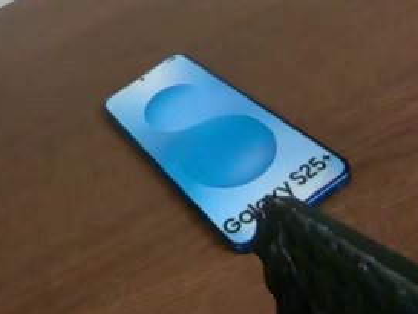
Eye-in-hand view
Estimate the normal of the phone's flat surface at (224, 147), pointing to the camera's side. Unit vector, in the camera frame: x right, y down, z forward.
(-0.25, -0.63, -0.73)
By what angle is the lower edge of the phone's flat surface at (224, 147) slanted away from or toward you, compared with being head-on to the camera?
toward me by 41 deg
